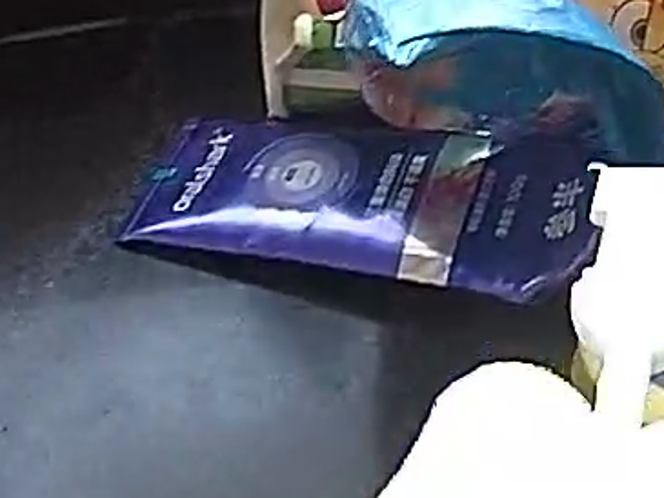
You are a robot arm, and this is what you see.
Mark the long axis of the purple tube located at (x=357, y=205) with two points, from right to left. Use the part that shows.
(x=596, y=236) and (x=117, y=180)
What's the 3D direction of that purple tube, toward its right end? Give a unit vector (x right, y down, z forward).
(0.92, 0.12, -0.36)
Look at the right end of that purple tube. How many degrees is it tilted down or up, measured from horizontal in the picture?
7 degrees down
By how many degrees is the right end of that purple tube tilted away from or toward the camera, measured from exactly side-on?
21 degrees toward
